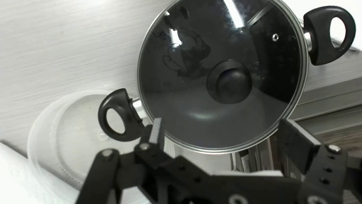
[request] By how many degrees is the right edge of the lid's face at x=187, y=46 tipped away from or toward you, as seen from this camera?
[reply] 6° away
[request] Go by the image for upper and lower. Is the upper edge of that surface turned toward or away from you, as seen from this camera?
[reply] toward
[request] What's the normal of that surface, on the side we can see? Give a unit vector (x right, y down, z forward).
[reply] (0.07, 0.39, -0.92)
